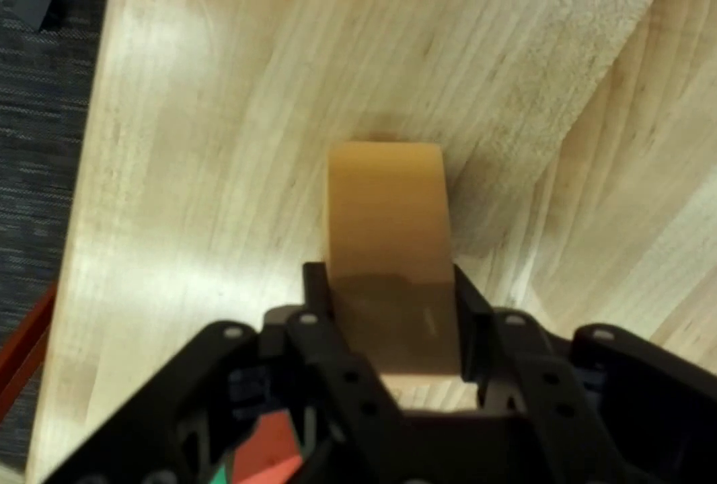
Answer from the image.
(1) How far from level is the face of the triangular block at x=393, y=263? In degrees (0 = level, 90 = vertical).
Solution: 42 deg
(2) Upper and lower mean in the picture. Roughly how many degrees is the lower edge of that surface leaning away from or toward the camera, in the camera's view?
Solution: toward the camera by 13 deg
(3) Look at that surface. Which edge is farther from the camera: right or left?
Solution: the right edge
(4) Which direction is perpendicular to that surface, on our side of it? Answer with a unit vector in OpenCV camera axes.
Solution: (0.08, -0.27, -0.96)
